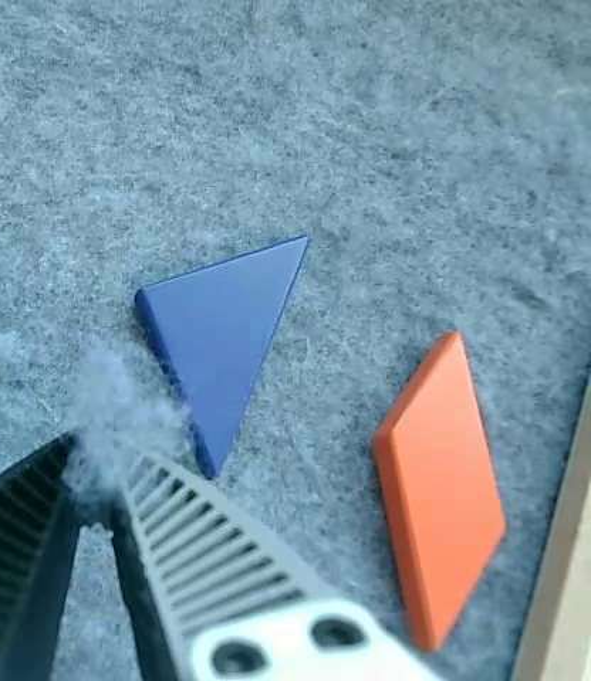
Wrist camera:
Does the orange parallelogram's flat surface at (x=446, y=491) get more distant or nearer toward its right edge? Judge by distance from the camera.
more distant
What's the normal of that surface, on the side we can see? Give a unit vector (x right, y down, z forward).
(0.40, -0.22, -0.89)
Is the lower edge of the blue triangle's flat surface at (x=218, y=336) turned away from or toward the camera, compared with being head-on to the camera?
toward
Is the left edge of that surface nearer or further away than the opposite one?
nearer
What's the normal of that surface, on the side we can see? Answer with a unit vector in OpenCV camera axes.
(0.38, -0.21, -0.90)
